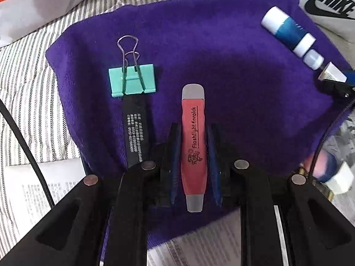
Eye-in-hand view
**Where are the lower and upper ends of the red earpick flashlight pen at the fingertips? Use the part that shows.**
(196, 212) and (192, 83)

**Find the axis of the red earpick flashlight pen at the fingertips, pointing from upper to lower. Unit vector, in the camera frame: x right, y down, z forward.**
x=-0.01, y=0.97, z=-0.26

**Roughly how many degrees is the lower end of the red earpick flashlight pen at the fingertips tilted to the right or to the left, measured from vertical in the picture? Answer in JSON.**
{"direction": "right", "degrees": 1}

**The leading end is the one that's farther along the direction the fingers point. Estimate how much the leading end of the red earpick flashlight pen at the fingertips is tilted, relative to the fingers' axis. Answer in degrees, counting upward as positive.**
44

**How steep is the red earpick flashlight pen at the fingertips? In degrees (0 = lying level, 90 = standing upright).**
3°

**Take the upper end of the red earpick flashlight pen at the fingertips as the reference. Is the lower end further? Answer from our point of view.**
no

